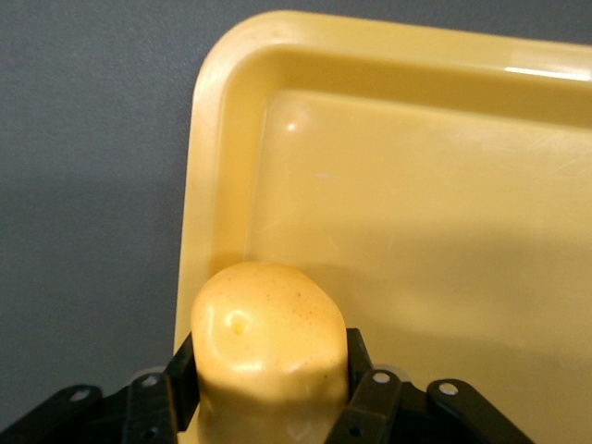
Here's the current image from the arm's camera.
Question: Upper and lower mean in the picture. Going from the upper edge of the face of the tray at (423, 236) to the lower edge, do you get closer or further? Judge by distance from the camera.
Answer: further

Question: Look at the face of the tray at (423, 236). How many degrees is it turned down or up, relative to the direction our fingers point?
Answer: 4° down

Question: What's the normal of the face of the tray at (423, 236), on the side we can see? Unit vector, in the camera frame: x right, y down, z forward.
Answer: x=-0.08, y=0.15, z=-0.99

